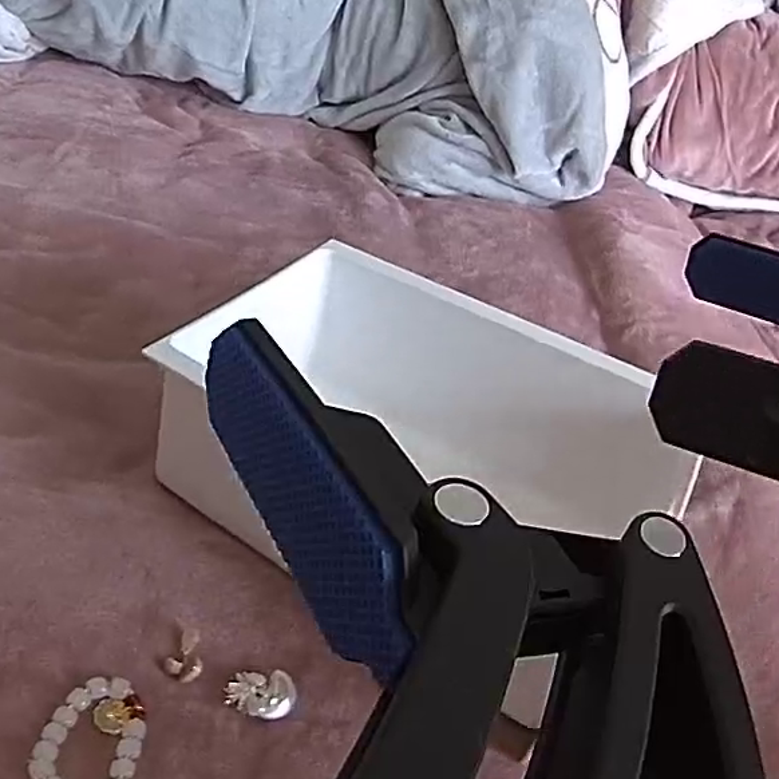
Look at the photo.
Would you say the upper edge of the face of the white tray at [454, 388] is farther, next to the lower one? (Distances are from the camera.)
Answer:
No
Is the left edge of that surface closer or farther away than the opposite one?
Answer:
Farther away
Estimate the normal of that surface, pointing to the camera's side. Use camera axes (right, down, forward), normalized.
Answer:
[-0.47, 0.42, -0.78]
